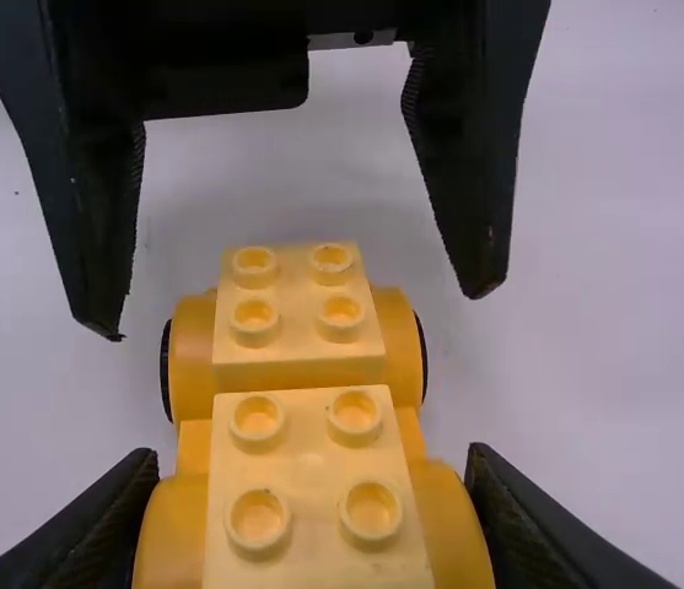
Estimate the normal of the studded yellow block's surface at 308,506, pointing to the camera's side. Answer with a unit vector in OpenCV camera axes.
x=0.01, y=-0.73, z=-0.68
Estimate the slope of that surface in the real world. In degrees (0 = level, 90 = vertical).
3°
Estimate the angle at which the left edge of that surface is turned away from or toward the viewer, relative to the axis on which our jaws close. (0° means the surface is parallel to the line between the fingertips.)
1° away
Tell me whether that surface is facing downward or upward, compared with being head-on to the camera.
Up
